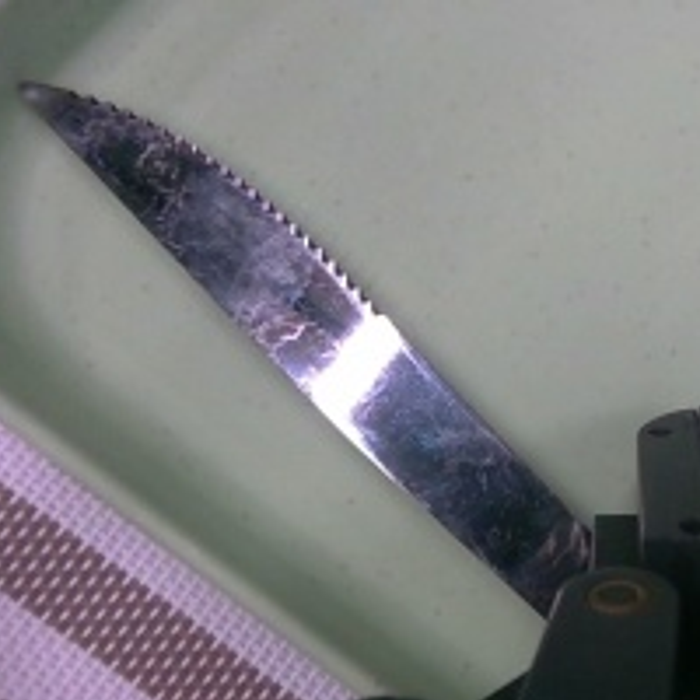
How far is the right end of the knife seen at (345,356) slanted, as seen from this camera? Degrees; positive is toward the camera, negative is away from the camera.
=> 20
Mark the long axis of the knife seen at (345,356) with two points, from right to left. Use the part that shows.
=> (575,577) and (45,66)
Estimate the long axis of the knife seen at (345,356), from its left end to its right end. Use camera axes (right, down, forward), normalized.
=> (0.67, 0.68, -0.30)
